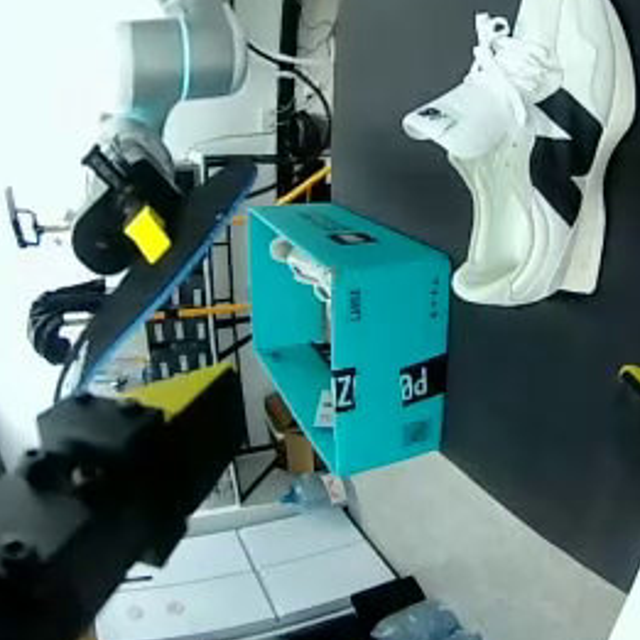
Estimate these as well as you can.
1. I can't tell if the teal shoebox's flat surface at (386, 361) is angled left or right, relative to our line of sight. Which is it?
right
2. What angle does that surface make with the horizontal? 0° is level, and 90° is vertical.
89°
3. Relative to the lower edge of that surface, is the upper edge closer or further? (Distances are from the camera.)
closer
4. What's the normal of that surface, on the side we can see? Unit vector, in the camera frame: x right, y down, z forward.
x=0.37, y=0.34, z=-0.86
